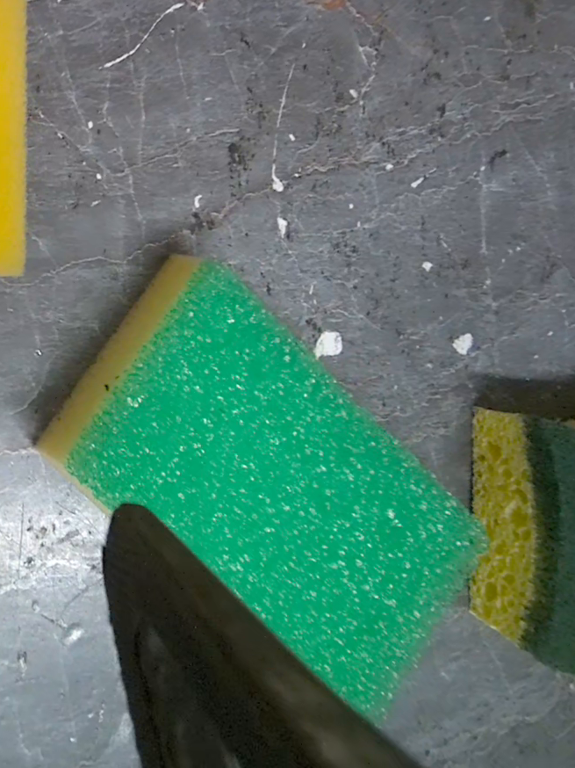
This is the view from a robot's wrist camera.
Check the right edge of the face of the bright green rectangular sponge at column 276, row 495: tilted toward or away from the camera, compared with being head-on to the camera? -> Away.
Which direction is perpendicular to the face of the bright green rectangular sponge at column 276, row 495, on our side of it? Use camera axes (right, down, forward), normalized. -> (0.67, 0.17, -0.72)
